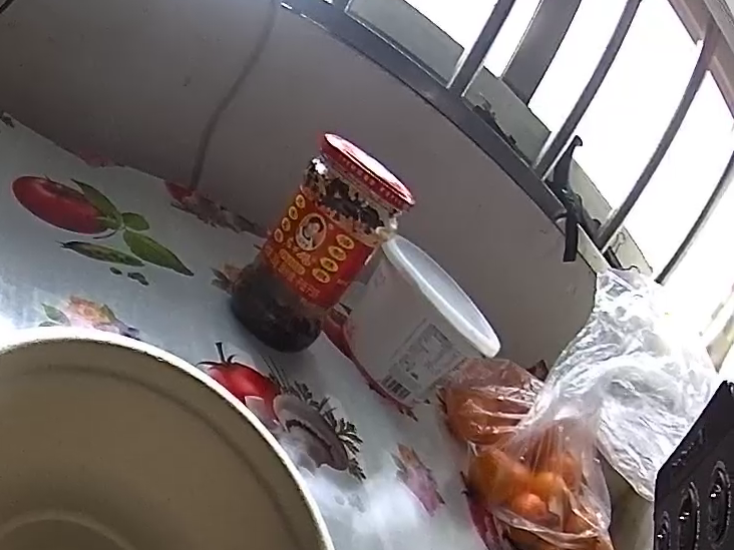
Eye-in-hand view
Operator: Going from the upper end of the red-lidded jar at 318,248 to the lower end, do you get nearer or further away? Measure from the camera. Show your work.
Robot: Ends: lower 255,335; upper 376,160
Axis, upper to lower (right, down, forward): (-0.62, 0.74, 0.25)
Result: further away
